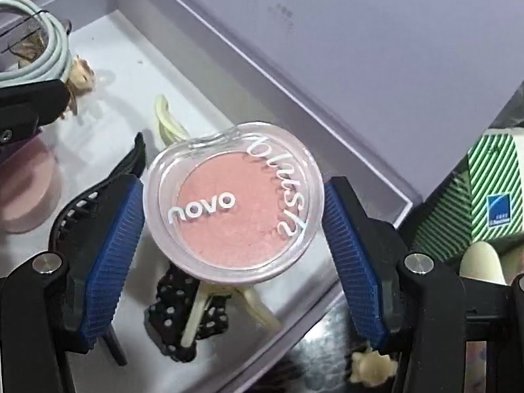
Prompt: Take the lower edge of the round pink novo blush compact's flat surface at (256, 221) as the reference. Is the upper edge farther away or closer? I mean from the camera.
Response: farther away

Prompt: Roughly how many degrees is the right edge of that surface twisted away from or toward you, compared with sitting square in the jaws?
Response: 4° toward

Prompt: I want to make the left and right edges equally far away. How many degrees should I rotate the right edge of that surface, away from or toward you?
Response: turn it 1° away from me

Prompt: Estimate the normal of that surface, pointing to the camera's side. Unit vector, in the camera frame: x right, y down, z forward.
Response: [-0.01, -0.31, -0.95]

